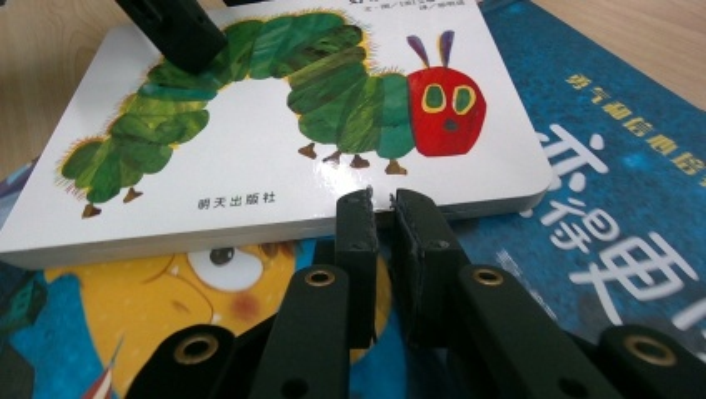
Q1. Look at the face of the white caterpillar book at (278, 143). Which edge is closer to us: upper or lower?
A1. The lower edge

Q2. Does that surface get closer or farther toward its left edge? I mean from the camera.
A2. Farther

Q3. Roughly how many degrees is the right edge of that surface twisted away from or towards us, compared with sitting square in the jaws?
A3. 6° towards us

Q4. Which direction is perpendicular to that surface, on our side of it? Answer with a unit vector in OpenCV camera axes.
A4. [-0.10, -0.53, -0.84]

